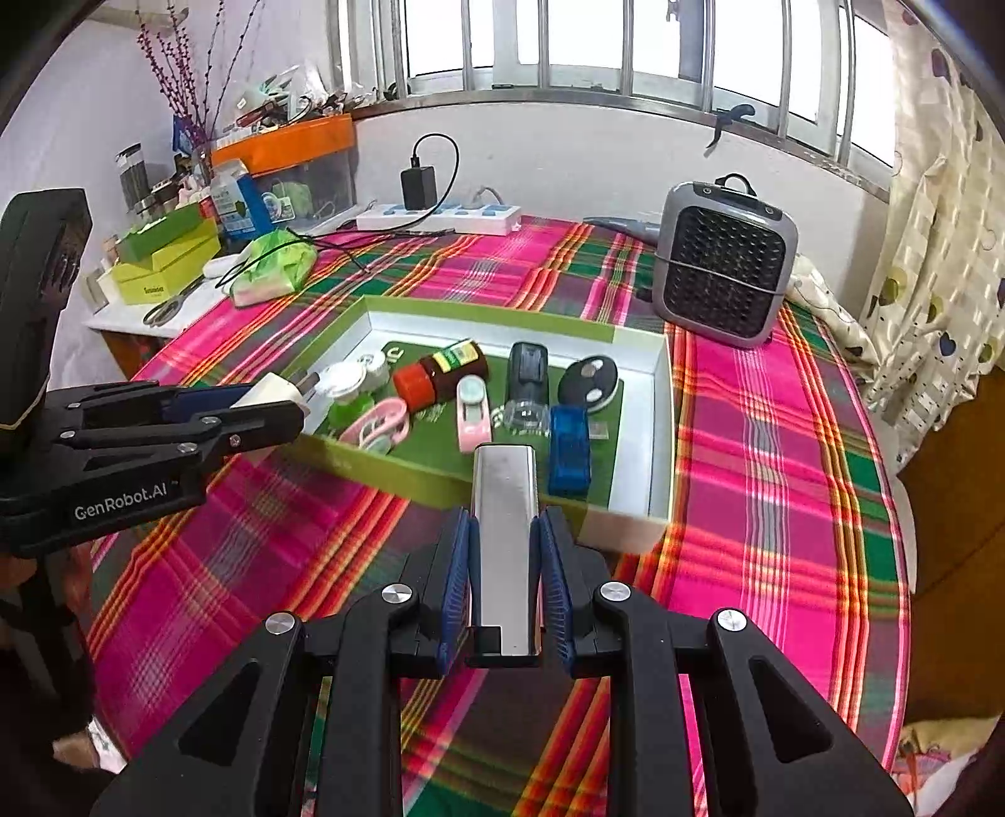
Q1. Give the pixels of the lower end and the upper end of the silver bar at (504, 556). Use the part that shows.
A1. (506, 666) and (502, 444)

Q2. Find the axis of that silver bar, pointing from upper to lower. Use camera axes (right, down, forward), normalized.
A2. (0.01, 0.71, -0.71)

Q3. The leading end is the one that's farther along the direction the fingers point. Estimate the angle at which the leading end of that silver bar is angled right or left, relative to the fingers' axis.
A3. 1° left

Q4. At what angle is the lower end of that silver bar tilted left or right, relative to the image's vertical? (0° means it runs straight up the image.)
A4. 1° right

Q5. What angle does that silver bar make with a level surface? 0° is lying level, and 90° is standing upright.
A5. 0°

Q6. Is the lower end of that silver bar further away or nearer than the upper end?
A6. Nearer

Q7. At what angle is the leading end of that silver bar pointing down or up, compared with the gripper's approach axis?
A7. 32° up

